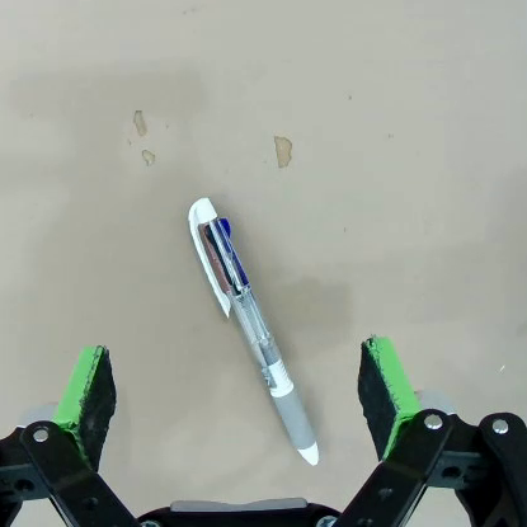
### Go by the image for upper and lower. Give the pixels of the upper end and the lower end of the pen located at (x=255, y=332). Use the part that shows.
(x=194, y=201) and (x=317, y=463)

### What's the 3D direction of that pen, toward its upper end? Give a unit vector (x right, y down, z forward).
x=-0.39, y=-0.88, z=-0.28

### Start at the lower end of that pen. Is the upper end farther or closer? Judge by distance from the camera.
closer

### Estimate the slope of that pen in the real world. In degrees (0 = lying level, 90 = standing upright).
1°

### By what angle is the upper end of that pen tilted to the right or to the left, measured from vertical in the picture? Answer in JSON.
{"direction": "left", "degrees": 25}

